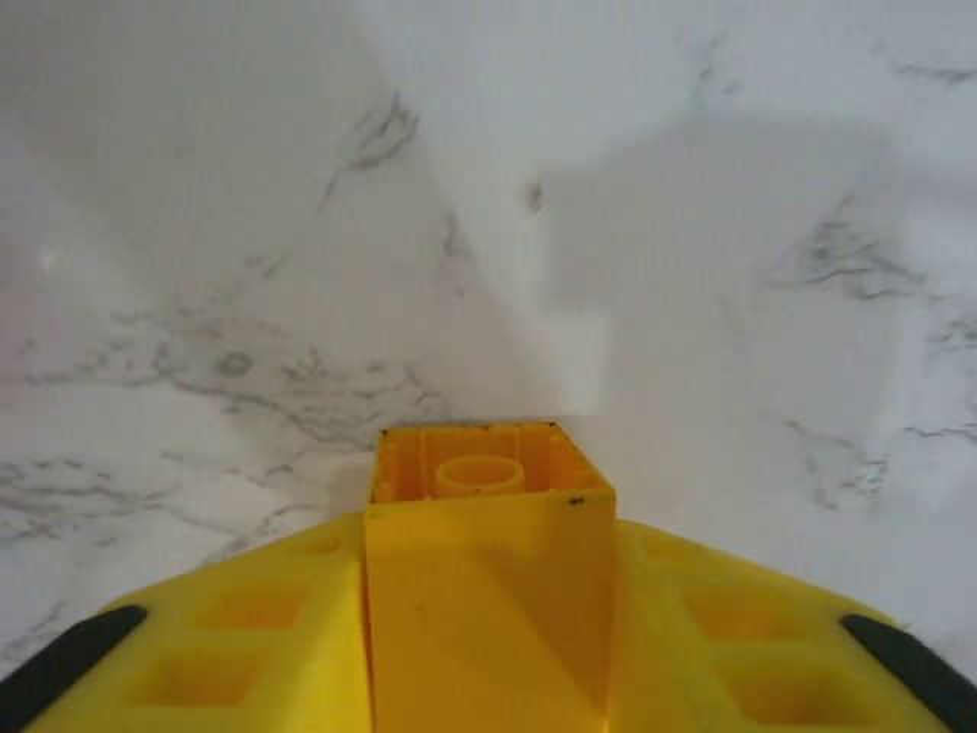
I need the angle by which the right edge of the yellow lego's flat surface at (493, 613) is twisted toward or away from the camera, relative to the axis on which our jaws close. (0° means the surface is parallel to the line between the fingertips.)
away by 9°
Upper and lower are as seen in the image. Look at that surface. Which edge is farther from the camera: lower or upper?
lower
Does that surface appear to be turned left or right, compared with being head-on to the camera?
right
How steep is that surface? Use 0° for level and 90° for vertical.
3°
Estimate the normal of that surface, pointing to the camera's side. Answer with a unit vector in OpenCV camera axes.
(0.14, 0.15, -0.98)
